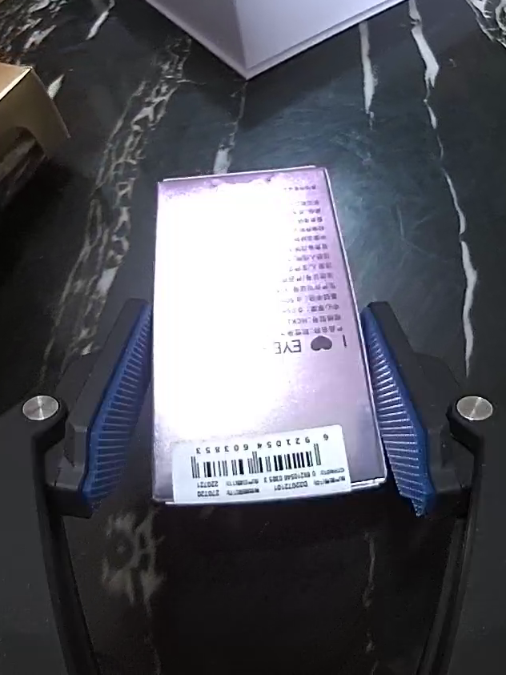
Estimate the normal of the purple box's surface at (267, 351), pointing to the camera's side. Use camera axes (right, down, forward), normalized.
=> x=-0.05, y=-0.36, z=-0.93
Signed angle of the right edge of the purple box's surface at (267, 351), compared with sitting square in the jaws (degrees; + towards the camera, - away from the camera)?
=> 2
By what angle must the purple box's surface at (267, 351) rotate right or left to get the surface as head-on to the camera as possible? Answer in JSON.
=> {"turn": "right", "degrees": 1}
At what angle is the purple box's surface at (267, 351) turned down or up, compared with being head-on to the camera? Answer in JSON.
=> {"direction": "up", "degrees": 20}
